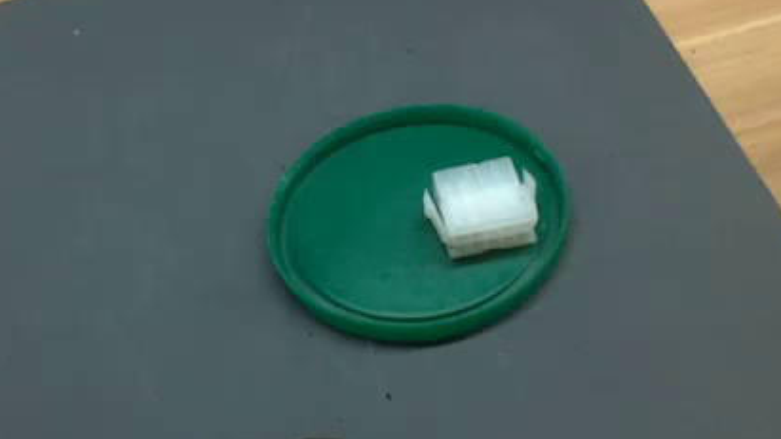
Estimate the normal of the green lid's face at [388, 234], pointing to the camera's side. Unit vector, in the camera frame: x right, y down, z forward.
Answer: x=-0.18, y=-0.66, z=-0.73
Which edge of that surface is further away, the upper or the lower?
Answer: Upper
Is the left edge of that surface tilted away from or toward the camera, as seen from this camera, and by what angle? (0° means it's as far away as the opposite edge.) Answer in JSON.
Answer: {"direction": "away", "degrees": 13}
